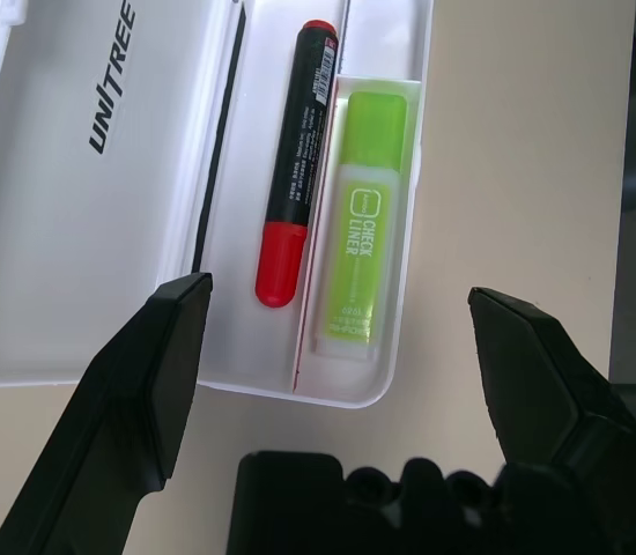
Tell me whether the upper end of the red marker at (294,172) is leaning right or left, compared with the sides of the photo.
right
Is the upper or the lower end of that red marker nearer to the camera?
lower
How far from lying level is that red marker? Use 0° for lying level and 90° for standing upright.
0°
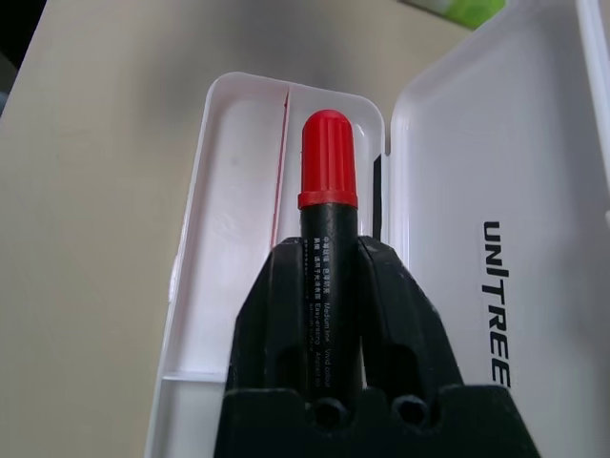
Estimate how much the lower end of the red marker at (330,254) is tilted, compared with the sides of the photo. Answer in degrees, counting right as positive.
1
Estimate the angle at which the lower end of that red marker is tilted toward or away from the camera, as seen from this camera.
toward by 15°
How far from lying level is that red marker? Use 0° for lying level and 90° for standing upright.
0°
